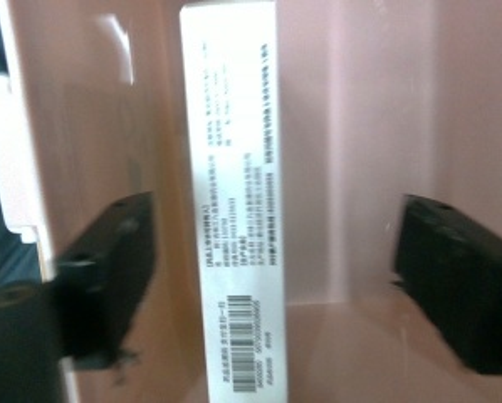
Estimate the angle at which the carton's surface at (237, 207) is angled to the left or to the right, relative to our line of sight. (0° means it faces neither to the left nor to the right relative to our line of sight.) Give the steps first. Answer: Normal (right, down, forward): (-0.03, 0.18, -0.98)
Result: Left by 4°.
